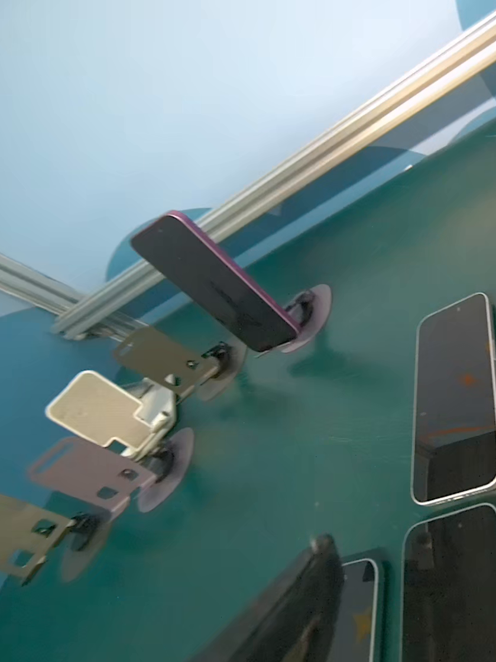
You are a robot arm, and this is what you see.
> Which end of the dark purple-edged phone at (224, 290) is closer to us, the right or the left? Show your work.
Ends: right (287, 346); left (149, 224)
Axis, left to right (right, down, forward): [0.71, 0.67, 0.24]
Result: left
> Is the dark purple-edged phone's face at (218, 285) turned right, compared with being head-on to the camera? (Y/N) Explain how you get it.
Normal (right, down, forward): [-0.45, 0.68, -0.57]
Result: N
